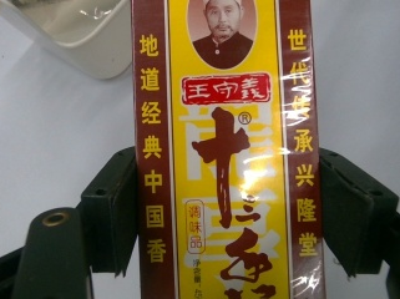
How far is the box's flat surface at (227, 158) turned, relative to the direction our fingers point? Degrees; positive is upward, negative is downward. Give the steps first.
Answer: Normal (right, down, forward): [0.00, -0.02, -1.00]
Fingers: [-0.01, -0.30, 0.95]
Result: 19
